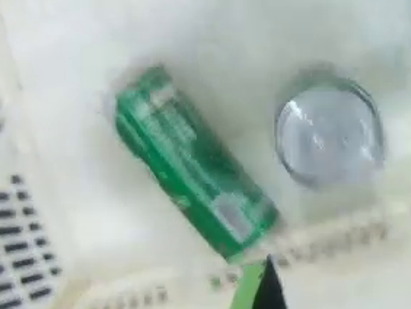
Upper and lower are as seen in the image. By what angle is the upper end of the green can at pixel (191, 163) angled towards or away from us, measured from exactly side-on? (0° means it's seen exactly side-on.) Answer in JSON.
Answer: {"direction": "towards", "degrees": 3}
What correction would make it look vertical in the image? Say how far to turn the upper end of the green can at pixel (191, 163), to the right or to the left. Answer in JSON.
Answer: {"turn": "right", "degrees": 38}
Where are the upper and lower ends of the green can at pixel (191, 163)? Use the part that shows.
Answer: (132, 82) and (255, 242)
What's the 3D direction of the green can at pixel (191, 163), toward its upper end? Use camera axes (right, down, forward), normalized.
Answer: [-0.62, -0.79, -0.05]
